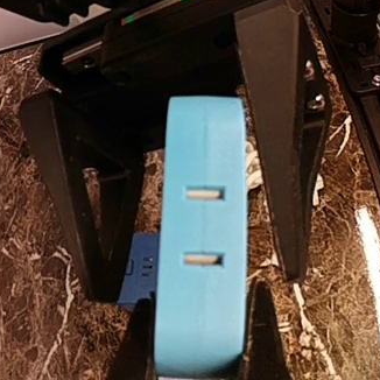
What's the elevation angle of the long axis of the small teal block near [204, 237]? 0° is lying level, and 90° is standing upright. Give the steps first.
Ends: lower [199, 377]; upper [204, 97]
Axis, upper to lower (right, down, forward): [-0.01, 0.98, -0.22]
Up: [-0.20, -0.45, -0.87]
Result: 14°

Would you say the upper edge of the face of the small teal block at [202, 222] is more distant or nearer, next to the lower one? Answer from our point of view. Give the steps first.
Normal (right, down, forward): [0.00, -0.23, -0.97]
Result: more distant

